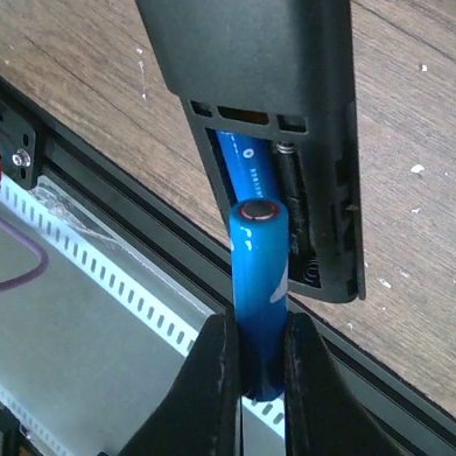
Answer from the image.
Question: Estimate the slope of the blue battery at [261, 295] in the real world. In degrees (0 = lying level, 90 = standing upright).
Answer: 0 deg.

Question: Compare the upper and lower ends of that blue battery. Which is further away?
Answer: Lower.

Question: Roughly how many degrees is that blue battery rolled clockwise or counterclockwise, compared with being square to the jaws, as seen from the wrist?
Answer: Clockwise by 1 deg.

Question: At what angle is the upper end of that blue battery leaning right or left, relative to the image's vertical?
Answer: 0 deg.

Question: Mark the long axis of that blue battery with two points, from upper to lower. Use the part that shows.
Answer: [260, 199] and [261, 400]

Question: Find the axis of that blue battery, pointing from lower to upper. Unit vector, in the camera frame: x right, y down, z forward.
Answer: (-0.04, -0.86, -0.51)

